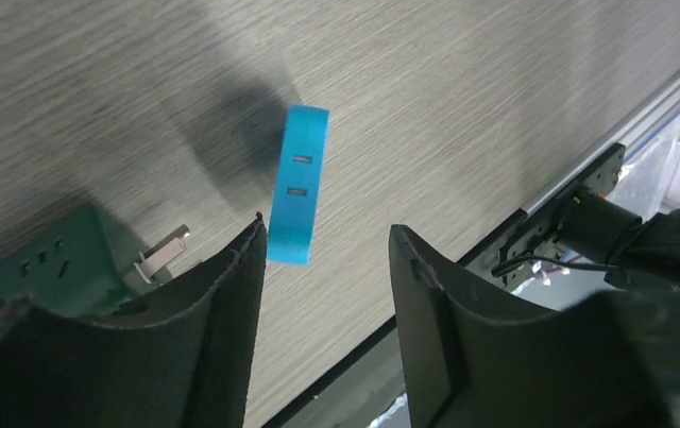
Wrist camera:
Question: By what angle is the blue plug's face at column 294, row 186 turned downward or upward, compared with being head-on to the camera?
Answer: 9° upward

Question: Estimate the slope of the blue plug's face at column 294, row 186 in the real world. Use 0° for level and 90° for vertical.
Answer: 45°

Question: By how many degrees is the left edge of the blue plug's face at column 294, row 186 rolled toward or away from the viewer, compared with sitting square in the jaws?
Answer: 9° toward the viewer

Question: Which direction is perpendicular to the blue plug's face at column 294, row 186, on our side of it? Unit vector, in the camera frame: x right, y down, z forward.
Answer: [0.16, -0.08, -0.98]

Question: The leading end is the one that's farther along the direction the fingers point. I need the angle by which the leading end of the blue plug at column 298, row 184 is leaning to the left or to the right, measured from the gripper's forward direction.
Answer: 7° to the right

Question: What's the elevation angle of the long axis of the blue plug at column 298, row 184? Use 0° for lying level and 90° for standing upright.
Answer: 29°

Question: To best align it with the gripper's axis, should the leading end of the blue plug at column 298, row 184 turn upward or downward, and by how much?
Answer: turn it 29° downward

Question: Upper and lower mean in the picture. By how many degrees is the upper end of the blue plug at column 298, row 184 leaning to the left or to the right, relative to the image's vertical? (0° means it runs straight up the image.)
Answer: 8° to the right

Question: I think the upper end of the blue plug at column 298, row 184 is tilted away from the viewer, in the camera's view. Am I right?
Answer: yes

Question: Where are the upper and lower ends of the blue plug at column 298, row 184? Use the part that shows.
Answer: column 309, row 105 and column 288, row 264

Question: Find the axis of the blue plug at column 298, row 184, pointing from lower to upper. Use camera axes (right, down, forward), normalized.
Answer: [0.11, -0.99, 0.10]

